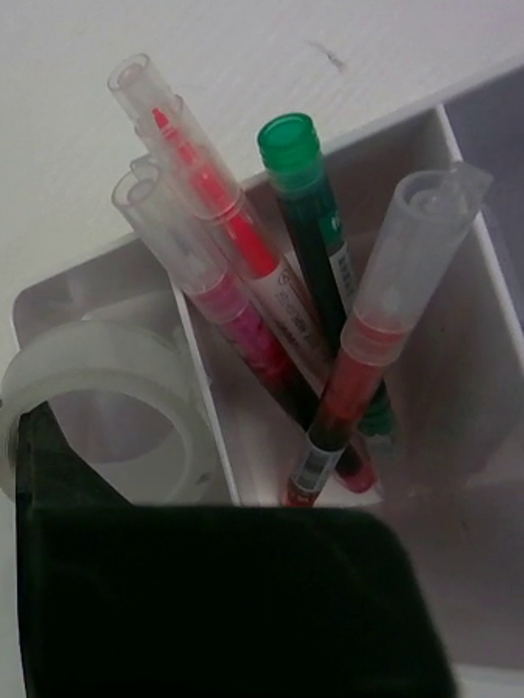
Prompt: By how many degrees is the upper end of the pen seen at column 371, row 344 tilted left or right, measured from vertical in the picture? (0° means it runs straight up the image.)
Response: right by 25 degrees

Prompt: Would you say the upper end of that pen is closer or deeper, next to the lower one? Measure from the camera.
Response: closer

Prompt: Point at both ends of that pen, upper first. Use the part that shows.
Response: column 455, row 161 and column 295, row 508

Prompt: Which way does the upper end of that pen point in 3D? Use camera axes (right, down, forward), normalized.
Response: [0.11, -0.55, -0.83]

